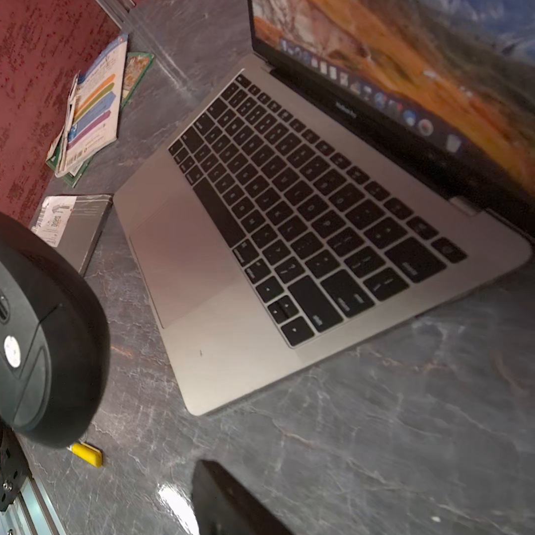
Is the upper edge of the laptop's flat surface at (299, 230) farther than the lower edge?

yes

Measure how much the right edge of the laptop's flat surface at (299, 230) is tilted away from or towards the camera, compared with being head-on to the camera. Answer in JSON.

{"direction": "towards", "degrees": 22}

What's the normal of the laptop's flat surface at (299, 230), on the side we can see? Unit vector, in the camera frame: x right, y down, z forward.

x=-0.38, y=-0.39, z=-0.84

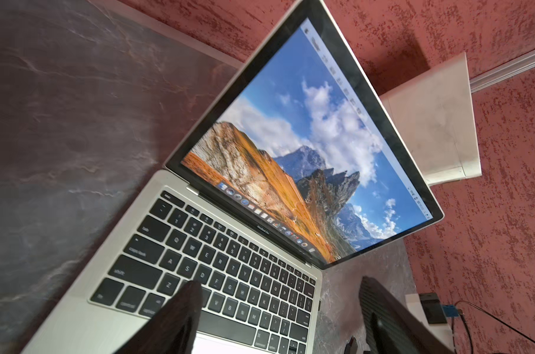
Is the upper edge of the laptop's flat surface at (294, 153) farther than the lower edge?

no

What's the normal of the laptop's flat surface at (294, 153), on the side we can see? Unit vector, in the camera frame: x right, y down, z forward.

x=-0.05, y=0.64, z=-0.77

